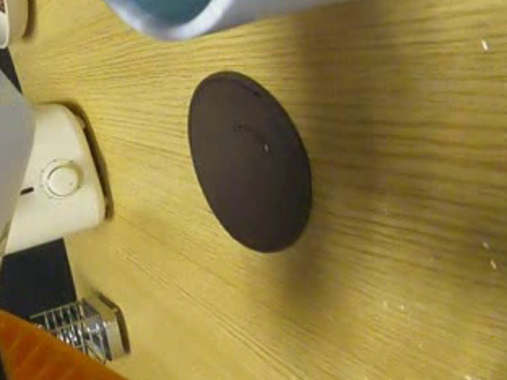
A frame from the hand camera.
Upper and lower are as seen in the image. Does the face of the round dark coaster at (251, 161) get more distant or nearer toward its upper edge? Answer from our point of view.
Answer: nearer
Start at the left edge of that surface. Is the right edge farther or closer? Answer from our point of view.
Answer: closer
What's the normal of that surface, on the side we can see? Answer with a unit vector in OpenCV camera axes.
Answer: x=-0.74, y=0.35, z=-0.57
